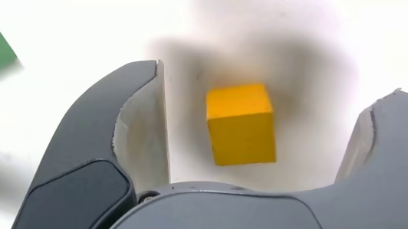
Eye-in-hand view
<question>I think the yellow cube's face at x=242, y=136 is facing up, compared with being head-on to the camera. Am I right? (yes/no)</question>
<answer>No</answer>
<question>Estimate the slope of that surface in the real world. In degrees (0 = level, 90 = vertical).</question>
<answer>5°</answer>
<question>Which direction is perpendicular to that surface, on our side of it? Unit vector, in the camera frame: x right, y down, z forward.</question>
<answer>x=-0.06, y=0.47, z=-0.88</answer>
